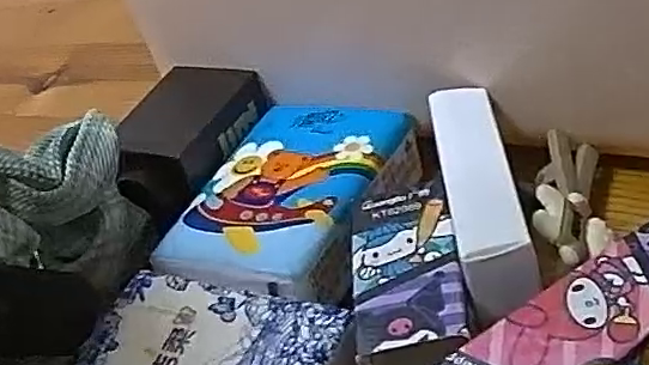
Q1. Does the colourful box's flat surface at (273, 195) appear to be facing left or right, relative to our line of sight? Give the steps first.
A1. Normal (right, down, forward): (-0.26, -0.77, -0.59)
Result: left

